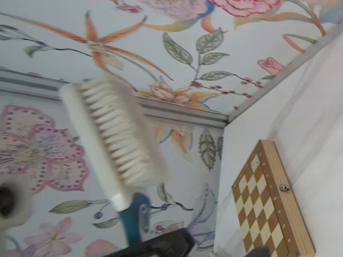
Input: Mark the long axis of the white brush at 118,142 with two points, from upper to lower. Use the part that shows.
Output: 93,78 and 142,202
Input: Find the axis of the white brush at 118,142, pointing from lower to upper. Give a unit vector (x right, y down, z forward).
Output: [-0.33, -0.87, 0.36]
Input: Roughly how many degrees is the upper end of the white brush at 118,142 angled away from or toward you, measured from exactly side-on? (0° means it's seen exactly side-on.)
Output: away by 22°
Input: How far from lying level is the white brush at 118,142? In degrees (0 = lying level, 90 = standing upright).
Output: 24°
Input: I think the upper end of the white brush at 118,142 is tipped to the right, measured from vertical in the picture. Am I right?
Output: no
